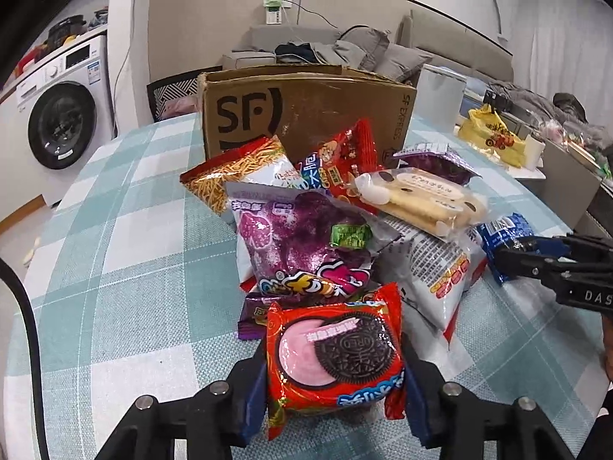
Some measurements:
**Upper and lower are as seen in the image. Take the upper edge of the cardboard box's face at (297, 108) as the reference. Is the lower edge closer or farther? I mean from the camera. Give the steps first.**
Normal (right, down, forward): (0.38, 0.63, -0.68)
Result: farther

